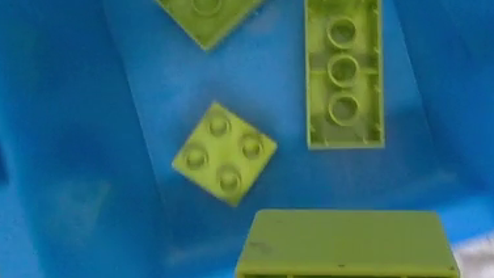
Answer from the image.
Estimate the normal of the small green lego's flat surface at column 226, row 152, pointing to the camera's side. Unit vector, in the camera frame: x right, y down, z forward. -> [-0.05, 0.01, -1.00]
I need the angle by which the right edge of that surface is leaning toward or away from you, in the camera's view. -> toward me by 5°
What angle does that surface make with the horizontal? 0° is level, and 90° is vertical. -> 1°
